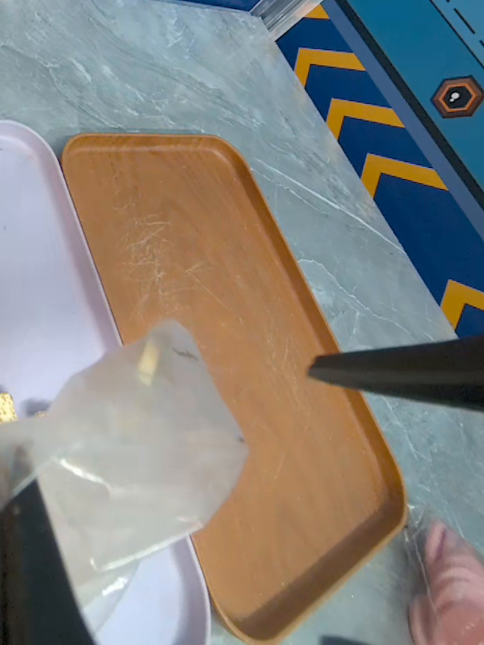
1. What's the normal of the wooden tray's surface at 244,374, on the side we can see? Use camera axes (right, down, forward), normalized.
x=0.75, y=-0.31, z=-0.59
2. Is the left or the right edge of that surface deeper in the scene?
Right
